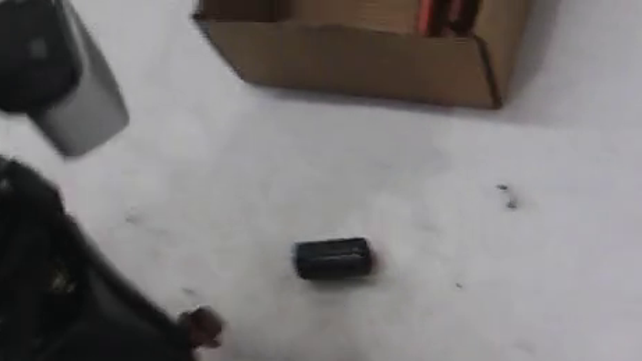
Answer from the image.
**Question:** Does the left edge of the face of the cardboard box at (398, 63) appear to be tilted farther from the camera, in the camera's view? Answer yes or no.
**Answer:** Yes

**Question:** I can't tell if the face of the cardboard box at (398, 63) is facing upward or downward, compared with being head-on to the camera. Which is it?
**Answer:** Down

